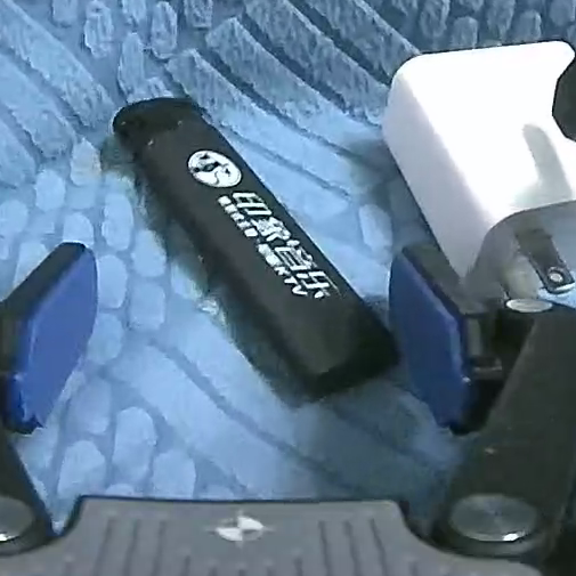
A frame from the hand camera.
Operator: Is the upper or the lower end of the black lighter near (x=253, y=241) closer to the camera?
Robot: Lower.
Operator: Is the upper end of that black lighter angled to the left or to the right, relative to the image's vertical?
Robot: Left.
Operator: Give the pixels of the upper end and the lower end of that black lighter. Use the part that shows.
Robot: (x=137, y=97) and (x=370, y=382)
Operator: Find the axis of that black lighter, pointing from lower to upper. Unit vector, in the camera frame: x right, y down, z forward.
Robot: (-0.57, -0.70, 0.43)
